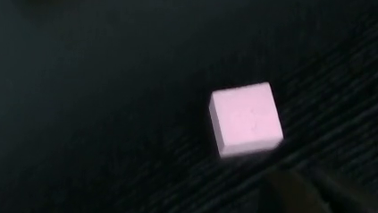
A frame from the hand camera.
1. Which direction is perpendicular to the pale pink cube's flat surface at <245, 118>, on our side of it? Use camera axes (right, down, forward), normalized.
(-0.01, -0.16, -0.99)
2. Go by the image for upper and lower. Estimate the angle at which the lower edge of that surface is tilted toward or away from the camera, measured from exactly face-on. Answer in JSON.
{"direction": "toward", "degrees": 8}
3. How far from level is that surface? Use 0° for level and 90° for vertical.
8 deg
